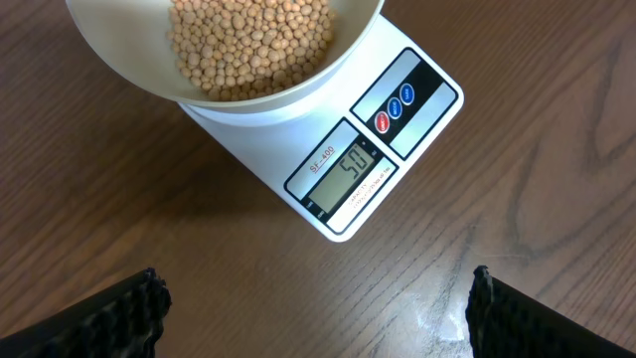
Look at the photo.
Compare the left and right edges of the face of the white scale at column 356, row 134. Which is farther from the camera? the right edge
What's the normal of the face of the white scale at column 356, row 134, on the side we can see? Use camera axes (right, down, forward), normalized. x=0.08, y=-0.04, z=-1.00
